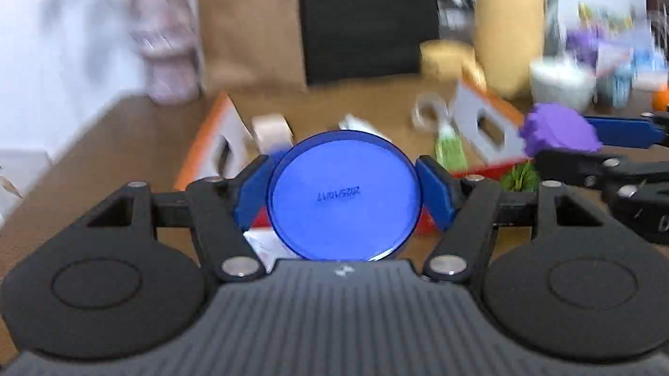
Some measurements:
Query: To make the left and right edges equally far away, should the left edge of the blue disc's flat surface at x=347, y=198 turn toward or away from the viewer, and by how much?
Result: turn it toward the viewer by 2 degrees
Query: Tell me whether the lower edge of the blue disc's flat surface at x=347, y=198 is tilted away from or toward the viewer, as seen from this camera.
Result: toward
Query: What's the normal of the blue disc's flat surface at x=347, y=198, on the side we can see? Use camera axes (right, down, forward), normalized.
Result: x=-0.06, y=-0.30, z=-0.95
